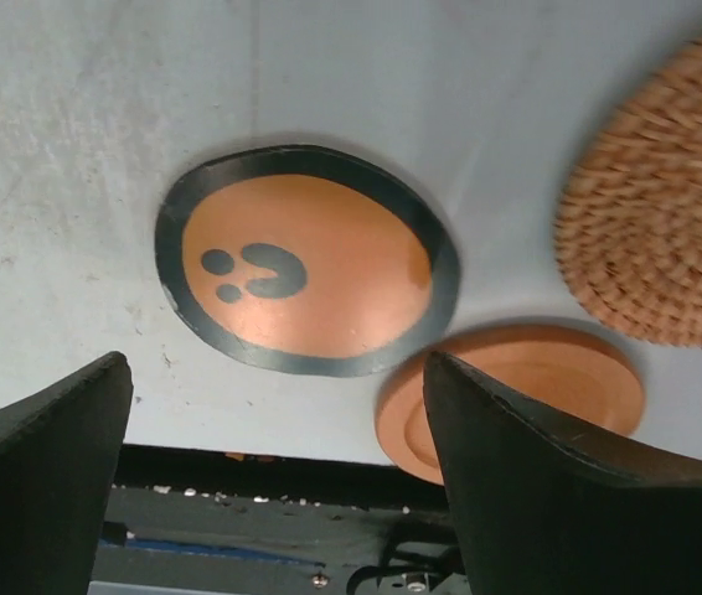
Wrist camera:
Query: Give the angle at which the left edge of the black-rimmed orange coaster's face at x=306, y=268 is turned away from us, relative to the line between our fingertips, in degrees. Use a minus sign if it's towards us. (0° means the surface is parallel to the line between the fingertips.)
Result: 5
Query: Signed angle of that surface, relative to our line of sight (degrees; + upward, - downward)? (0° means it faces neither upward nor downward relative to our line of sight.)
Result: -39
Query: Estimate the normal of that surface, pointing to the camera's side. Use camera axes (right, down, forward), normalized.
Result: (0.02, 0.67, -0.74)
